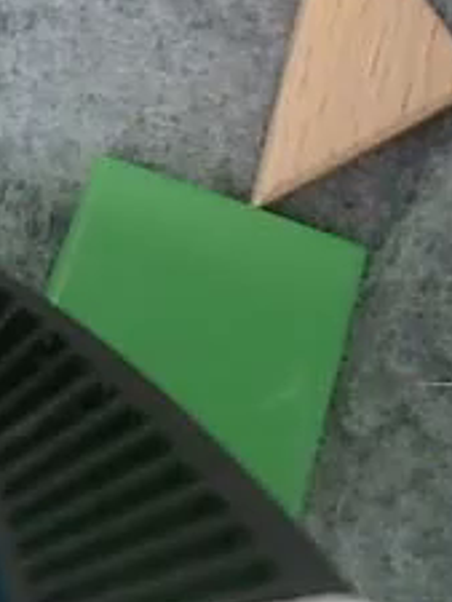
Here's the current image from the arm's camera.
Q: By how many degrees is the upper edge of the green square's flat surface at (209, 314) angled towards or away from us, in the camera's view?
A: 8 degrees away from us
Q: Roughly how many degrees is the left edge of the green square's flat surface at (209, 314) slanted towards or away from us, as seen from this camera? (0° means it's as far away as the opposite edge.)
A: 12 degrees towards us
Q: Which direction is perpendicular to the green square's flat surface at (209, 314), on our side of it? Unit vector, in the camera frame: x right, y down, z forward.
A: x=0.21, y=-0.14, z=-0.97
